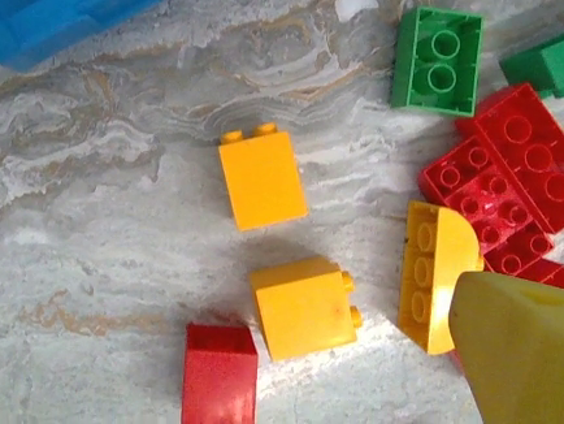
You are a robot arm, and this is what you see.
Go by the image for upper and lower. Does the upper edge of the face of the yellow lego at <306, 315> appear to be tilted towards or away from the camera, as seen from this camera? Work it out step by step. Normal (right, down, forward): [0.15, 0.11, -0.98]
Result: Towards the camera.
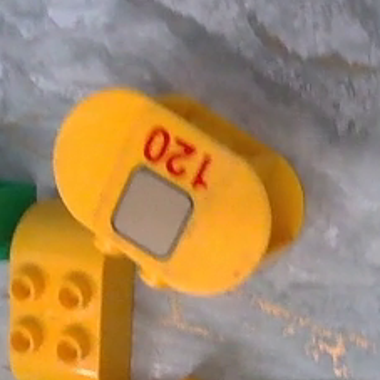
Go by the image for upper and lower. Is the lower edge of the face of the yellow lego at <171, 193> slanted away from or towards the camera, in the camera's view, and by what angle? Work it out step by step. Normal (right, down, forward): [-0.42, 0.07, -0.91]
Result: Away from the camera by 5 deg.
